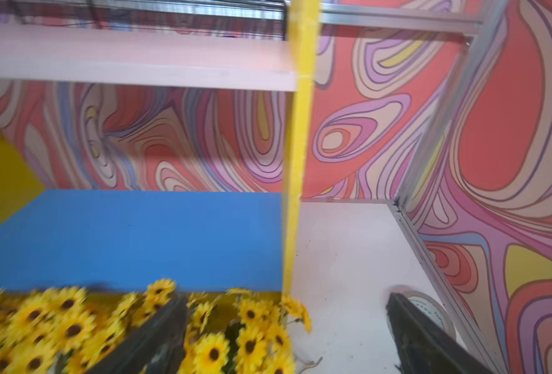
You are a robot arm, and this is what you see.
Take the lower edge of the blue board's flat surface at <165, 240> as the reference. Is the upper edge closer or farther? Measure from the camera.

farther

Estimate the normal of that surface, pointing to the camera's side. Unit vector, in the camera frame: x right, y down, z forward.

x=0.04, y=-0.80, z=-0.60

